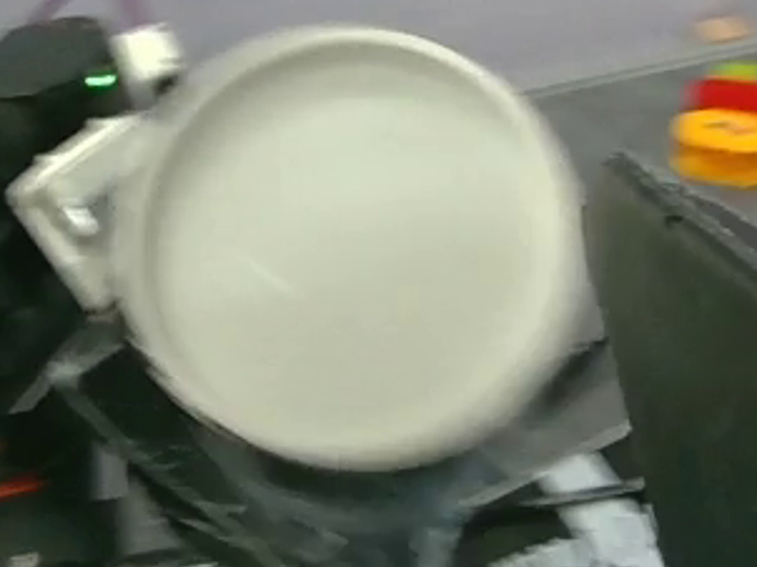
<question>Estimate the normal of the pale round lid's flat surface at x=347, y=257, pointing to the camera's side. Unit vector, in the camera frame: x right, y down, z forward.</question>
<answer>[-0.08, -0.23, -0.97]</answer>
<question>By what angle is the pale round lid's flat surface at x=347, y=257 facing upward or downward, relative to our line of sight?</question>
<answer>up by 15°</answer>
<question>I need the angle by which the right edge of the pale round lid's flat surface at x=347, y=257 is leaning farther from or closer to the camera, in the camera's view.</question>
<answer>closer by 6°</answer>
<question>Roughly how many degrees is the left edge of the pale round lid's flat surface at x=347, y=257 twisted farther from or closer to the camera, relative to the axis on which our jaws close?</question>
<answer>farther by 9°</answer>
